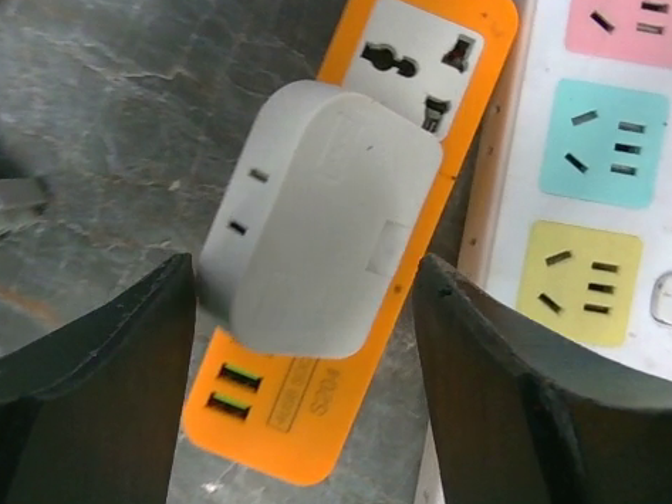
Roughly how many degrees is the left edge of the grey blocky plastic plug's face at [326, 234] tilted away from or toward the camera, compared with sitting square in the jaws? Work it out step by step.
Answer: Normal (right, down, forward): (0.59, 0.34, -0.73)
Line between the fingertips: (1.00, 0.00, 0.04)
Result: 34 degrees toward the camera
